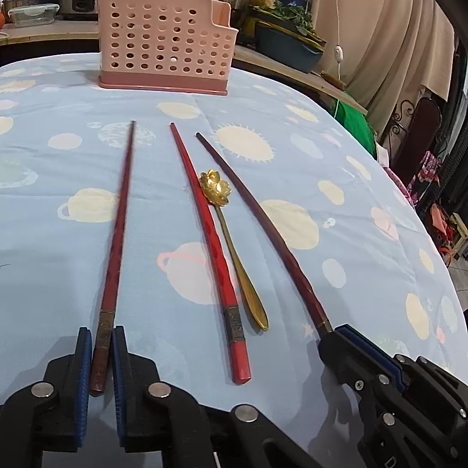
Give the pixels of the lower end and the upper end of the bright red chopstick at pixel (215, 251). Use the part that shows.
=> (242, 383) and (171, 123)
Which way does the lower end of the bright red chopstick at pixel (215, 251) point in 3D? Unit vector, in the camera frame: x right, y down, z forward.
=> x=0.27, y=0.75, z=-0.61
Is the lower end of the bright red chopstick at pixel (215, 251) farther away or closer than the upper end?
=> Closer.
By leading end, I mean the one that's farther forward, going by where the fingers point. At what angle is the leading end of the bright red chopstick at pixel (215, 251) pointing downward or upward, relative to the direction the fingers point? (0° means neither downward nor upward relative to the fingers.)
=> Up by 39 degrees.
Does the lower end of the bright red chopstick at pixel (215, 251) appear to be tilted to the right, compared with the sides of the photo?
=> Yes.
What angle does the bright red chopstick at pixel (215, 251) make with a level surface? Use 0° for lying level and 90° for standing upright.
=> 0 degrees.
